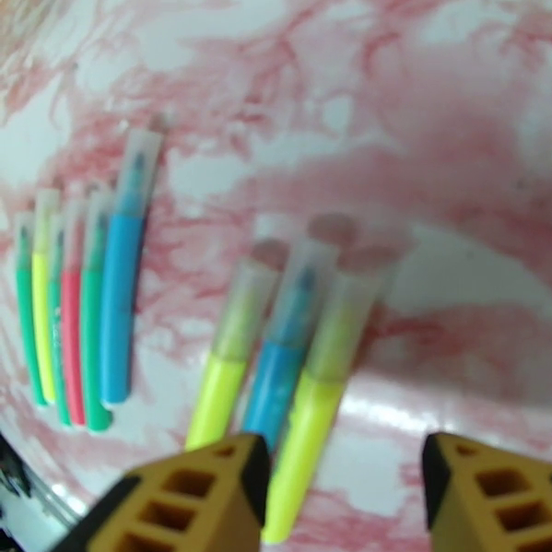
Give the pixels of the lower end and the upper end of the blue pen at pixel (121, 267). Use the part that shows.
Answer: (115, 405) and (147, 129)
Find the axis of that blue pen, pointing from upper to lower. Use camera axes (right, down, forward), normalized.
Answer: x=-0.22, y=0.95, z=0.22
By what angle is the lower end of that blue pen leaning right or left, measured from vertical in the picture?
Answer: left by 7 degrees
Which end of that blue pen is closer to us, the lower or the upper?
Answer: the upper end
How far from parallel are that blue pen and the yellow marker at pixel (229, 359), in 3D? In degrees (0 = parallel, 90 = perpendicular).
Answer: 9 degrees
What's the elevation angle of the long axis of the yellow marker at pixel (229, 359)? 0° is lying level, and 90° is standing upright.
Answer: 9 degrees
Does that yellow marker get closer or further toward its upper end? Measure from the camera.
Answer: closer
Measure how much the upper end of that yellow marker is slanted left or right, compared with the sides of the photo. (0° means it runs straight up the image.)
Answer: right by 17 degrees
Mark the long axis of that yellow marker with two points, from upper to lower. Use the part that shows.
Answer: (261, 261) and (202, 454)
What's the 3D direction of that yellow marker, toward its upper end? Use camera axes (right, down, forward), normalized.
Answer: x=0.34, y=-0.93, z=-0.13
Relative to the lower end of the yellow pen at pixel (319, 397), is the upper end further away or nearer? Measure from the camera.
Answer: nearer
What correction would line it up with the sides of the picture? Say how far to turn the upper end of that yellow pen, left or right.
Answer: turn it left by 18 degrees
